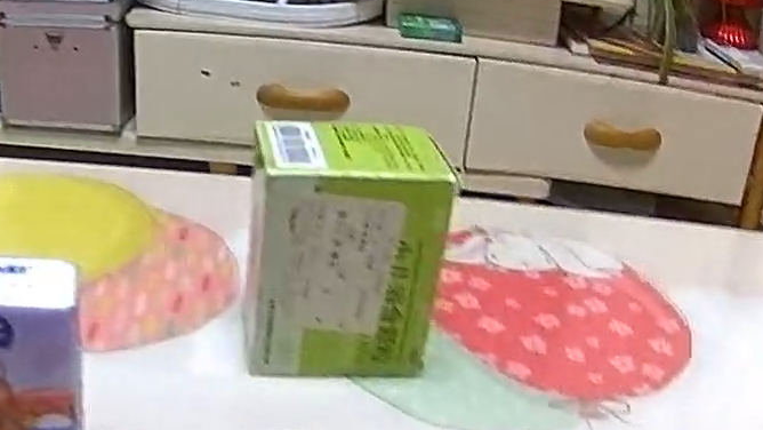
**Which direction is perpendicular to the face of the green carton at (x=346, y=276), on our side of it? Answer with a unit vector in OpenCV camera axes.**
(0.21, 0.44, -0.88)

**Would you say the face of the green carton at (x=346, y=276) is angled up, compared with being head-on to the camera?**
No.

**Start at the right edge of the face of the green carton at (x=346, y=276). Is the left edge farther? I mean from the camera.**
No.

